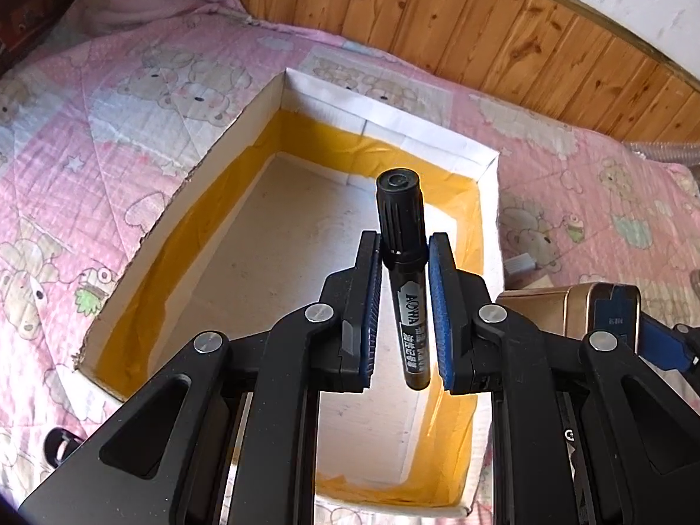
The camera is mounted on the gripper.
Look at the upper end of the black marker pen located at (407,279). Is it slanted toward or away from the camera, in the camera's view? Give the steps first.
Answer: Ends: upper (395,168); lower (420,390)
Axis, lower to upper (right, down, forward): (-0.16, -0.73, -0.66)
Result: Toward the camera
